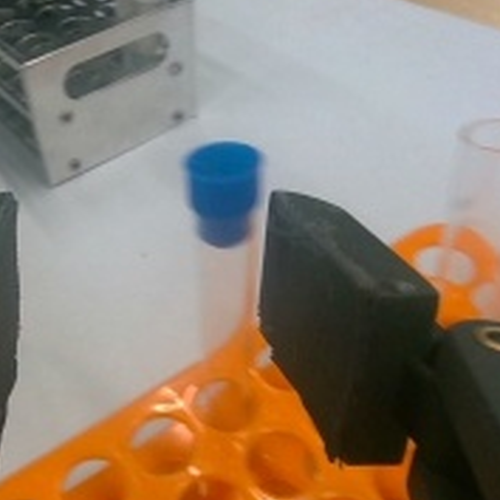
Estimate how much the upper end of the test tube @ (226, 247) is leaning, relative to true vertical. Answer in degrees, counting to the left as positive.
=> 0
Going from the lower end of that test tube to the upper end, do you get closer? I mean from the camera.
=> yes
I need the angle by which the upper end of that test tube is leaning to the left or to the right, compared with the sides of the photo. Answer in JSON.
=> {"direction": "left", "degrees": 1}
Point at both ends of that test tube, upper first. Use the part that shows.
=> (225, 143) and (227, 352)
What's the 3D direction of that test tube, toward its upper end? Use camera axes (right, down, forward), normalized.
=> [0.02, -0.74, -0.67]
